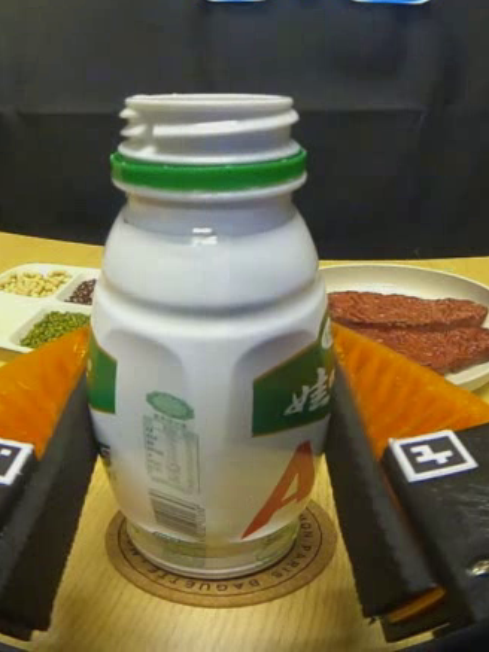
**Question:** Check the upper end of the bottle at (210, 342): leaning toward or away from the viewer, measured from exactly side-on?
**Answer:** Toward the viewer.

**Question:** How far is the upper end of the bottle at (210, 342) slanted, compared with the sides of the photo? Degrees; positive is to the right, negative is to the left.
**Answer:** -1

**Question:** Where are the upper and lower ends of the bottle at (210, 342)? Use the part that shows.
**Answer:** (206, 94) and (217, 578)

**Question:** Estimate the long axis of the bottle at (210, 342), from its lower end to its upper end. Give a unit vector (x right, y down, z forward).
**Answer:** x=0.00, y=-0.91, z=-0.40

